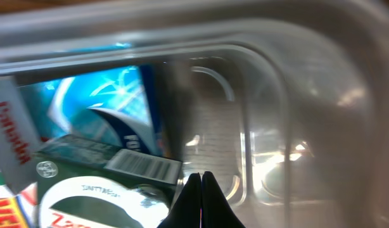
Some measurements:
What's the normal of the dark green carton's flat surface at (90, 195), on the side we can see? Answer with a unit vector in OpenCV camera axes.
x=-0.09, y=0.19, z=-0.98
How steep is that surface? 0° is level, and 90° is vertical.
6°
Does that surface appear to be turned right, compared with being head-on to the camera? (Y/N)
N
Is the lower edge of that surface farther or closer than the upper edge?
Farther
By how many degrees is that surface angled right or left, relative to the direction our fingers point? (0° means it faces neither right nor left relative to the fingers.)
Left by 3°
